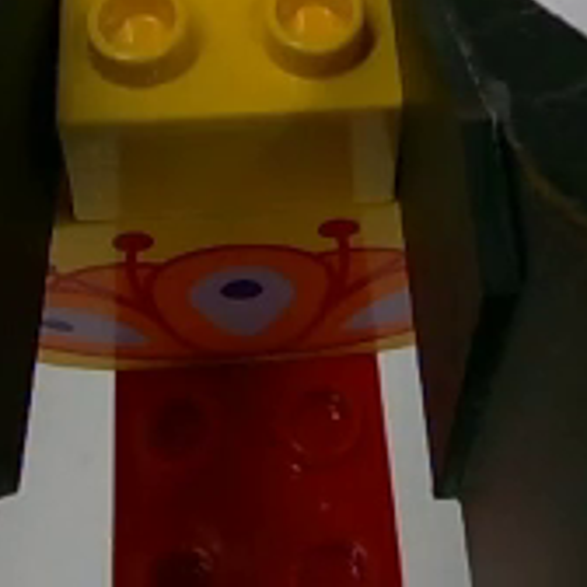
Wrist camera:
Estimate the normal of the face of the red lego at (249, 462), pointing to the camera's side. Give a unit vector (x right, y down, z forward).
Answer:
x=-0.02, y=-0.40, z=-0.92
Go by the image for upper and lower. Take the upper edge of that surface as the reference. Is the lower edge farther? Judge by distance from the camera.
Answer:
no
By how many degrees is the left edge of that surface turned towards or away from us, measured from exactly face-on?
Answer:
3° away
